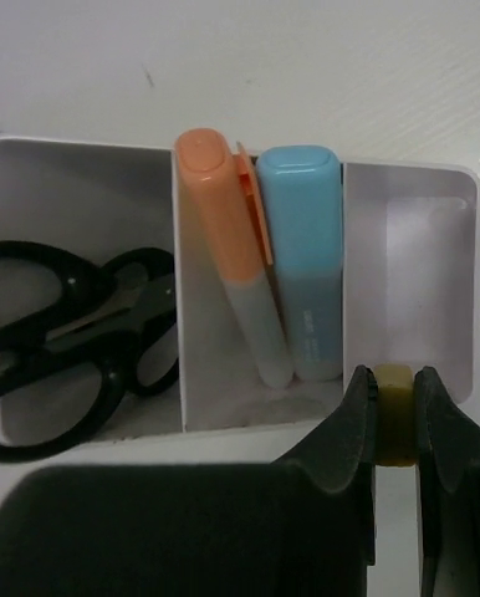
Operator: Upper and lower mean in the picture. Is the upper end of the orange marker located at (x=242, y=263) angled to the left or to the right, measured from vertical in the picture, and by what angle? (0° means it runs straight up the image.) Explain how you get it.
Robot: Ends: upper (x=202, y=127); lower (x=279, y=388)
Result: 17 degrees left
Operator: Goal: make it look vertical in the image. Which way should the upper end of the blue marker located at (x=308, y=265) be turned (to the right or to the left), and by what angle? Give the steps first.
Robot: Ends: upper (x=297, y=145); lower (x=318, y=380)
Result: Turn it 5 degrees right
